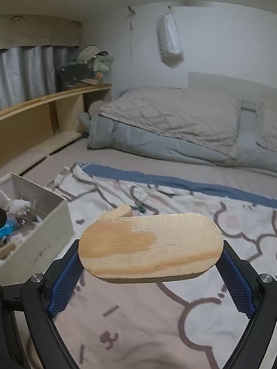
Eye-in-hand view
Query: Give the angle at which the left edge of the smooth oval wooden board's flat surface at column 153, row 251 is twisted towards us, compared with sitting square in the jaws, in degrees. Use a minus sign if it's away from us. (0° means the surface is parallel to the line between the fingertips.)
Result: -1
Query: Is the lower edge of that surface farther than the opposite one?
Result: no
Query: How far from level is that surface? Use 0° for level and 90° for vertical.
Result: 25 degrees
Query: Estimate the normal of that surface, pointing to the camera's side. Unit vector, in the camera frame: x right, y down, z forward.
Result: [-0.08, -0.56, -0.82]
